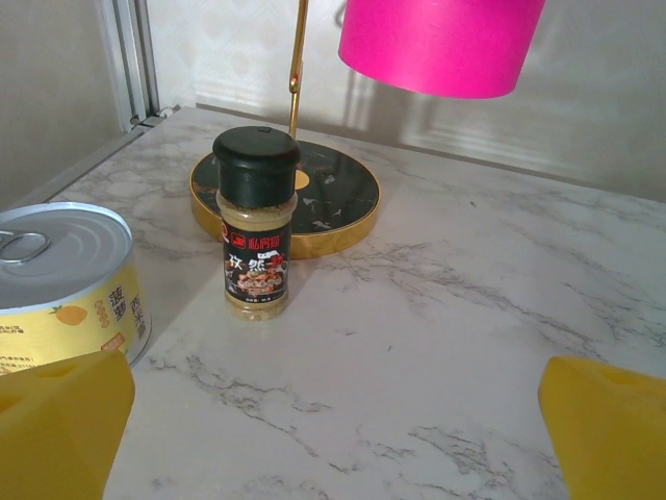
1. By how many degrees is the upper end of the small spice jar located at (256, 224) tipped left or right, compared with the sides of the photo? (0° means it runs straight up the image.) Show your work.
Ends: upper (260, 127); lower (253, 320)
Result: 2° right
